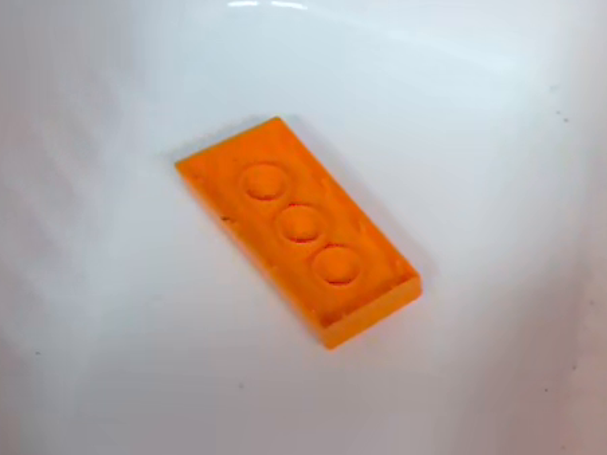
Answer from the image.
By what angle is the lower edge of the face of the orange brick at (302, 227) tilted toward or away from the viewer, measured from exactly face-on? 33 deg toward.
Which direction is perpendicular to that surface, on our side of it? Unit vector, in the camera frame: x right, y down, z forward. (-0.11, -0.55, -0.83)
